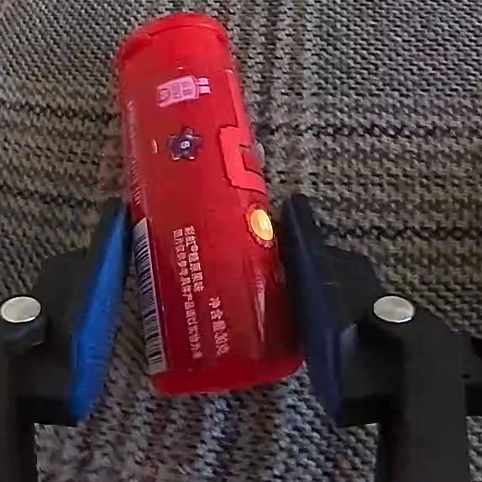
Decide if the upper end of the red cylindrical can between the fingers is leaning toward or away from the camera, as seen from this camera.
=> Away.
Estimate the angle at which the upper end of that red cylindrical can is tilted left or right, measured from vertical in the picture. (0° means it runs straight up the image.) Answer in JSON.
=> {"direction": "left", "degrees": 9}
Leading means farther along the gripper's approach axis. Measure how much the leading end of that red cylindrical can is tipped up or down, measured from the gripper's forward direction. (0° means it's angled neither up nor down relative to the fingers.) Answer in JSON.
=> {"direction": "up", "degrees": 40}
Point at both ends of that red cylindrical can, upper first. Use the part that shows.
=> x=169, y=15 and x=228, y=390
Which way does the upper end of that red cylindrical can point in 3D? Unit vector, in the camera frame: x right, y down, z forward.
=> x=-0.18, y=-0.94, z=0.30
